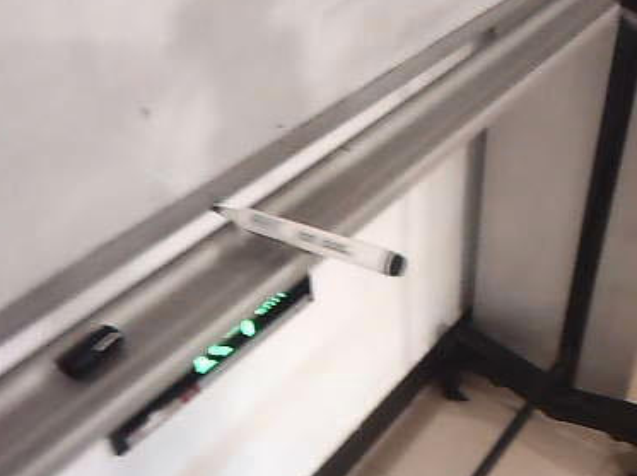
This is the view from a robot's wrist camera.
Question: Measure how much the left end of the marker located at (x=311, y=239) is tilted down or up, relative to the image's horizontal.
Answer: 17° up

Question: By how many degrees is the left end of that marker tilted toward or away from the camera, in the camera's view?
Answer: 34° away

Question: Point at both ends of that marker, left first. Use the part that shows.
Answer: (x=212, y=208) and (x=405, y=267)

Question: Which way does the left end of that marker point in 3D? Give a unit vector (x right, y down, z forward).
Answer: (-0.81, -0.24, 0.54)

